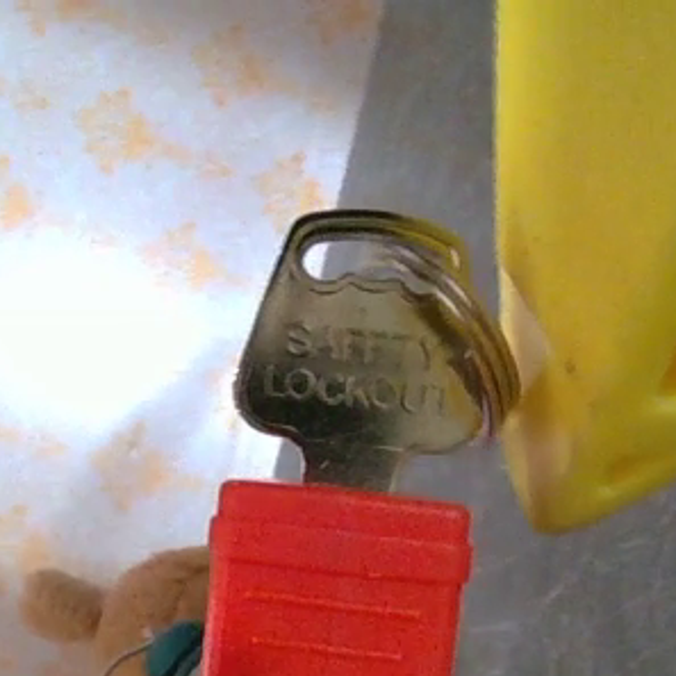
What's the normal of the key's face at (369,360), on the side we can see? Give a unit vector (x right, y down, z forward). (0.00, -0.21, -0.98)
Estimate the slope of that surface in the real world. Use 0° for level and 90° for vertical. 69°
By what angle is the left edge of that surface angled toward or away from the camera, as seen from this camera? 2° toward
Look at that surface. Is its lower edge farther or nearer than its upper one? nearer
